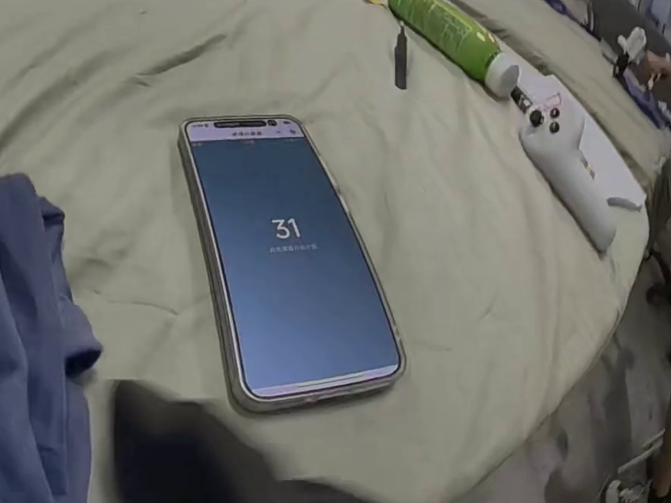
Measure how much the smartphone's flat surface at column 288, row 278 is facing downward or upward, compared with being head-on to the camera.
Upward by 35°
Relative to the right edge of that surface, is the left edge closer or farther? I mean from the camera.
Closer
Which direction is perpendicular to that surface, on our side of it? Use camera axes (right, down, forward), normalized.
(0.40, -0.58, -0.71)
